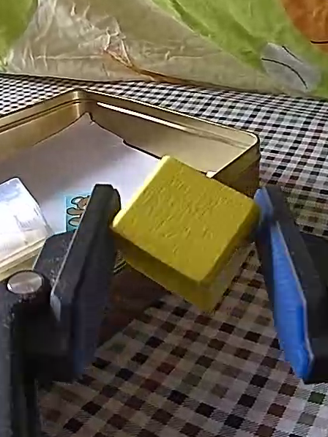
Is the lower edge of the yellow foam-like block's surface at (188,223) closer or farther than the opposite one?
Closer.

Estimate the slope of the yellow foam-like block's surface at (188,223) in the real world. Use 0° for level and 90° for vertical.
31 degrees.

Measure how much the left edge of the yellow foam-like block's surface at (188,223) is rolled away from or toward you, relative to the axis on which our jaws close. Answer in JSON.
{"direction": "away", "degrees": 1}

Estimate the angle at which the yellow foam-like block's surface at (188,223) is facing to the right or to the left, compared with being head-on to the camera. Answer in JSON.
{"direction": "left", "degrees": 1}

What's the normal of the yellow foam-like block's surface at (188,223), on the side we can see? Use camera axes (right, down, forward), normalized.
[-0.06, -0.38, -0.92]

